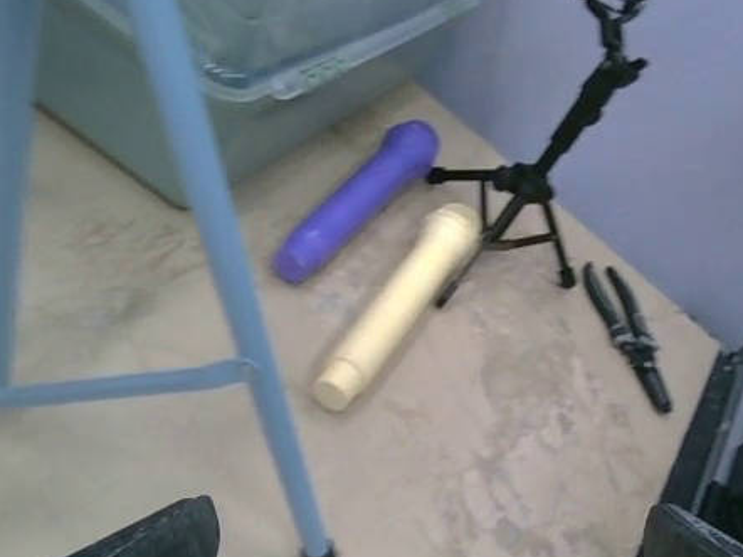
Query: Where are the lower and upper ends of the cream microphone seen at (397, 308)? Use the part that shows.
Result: (324, 407) and (470, 209)
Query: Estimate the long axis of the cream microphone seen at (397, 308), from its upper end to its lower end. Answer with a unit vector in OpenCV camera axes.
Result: (-0.44, 0.52, -0.73)
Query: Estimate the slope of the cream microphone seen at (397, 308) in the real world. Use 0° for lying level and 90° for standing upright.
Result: 4°
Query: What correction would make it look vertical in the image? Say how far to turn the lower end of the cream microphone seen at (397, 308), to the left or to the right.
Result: turn it 37° right
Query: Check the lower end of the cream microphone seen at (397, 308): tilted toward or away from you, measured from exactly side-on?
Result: toward
